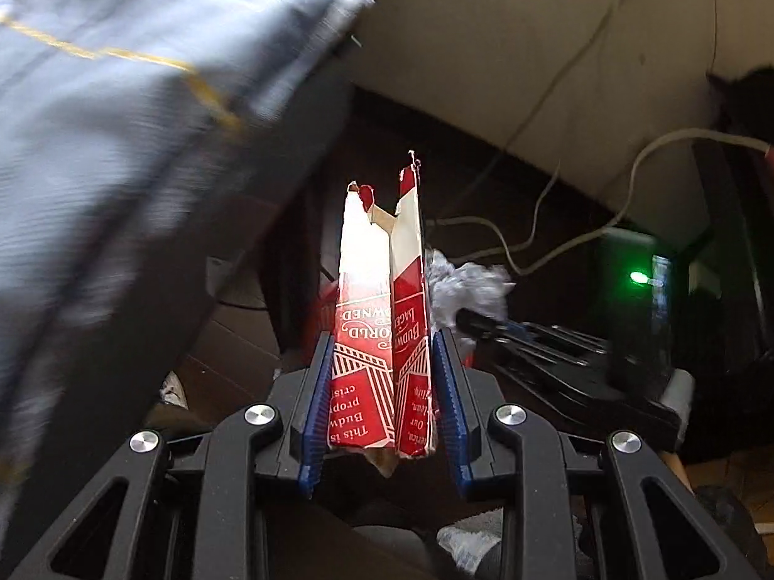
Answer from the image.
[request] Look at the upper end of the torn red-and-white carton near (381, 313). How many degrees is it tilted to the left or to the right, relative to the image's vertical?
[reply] left by 1 degree
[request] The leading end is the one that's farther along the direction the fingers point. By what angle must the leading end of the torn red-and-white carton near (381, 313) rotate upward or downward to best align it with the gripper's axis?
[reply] turn it down by 34 degrees
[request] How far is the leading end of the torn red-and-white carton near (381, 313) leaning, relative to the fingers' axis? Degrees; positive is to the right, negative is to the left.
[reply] -1
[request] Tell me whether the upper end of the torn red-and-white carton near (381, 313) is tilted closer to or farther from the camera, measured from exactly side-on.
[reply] farther
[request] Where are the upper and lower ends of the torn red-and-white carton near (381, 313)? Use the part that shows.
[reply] (380, 154) and (383, 471)
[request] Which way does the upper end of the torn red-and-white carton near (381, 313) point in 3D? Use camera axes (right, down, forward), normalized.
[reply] (-0.02, -0.83, 0.56)
